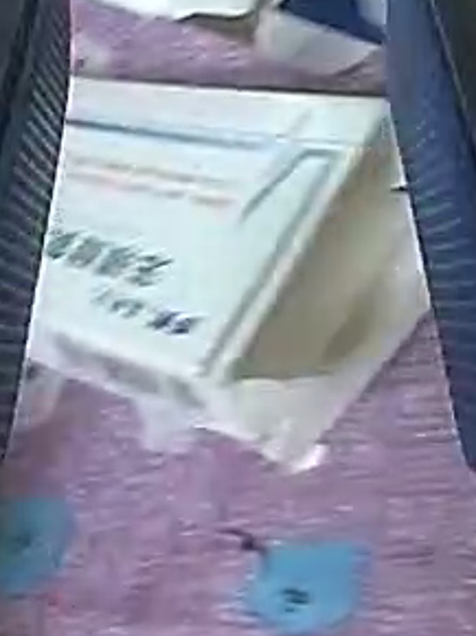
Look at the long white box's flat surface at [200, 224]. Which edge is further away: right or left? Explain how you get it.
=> Normal (right, down, forward): (-0.51, -0.52, -0.69)
Result: left
